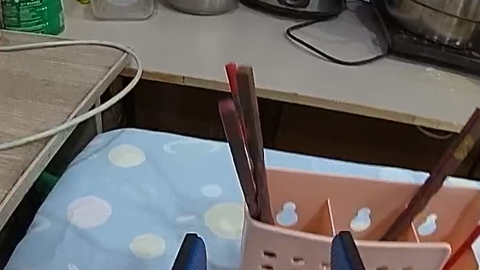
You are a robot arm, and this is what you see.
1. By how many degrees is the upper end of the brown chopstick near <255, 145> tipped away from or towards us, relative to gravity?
Towards by 3°.
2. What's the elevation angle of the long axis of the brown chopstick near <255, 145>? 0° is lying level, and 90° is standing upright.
76°.
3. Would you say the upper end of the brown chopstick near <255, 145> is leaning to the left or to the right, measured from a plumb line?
Left.
